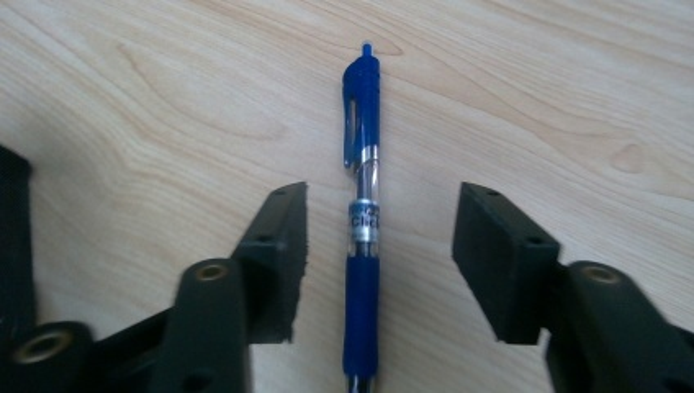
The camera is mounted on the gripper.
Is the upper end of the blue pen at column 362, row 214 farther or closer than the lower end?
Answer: farther
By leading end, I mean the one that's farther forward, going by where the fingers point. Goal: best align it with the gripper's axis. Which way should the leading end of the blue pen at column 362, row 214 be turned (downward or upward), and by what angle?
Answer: turn it downward by 53°
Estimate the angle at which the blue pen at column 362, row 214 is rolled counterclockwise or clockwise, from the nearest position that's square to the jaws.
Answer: clockwise by 2°
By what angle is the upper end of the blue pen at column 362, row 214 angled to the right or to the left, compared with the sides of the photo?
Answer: to the right by 1°
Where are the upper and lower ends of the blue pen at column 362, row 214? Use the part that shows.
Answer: column 363, row 43 and column 360, row 392
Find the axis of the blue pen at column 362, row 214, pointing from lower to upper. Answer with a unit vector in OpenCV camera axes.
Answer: [0.02, -0.94, 0.34]
